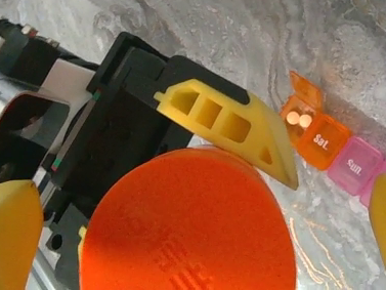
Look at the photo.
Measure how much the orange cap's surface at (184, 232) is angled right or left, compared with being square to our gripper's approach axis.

Left by 10 degrees

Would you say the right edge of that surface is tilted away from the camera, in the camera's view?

Nope

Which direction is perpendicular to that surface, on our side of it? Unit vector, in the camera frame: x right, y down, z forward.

x=-0.16, y=0.06, z=-0.98

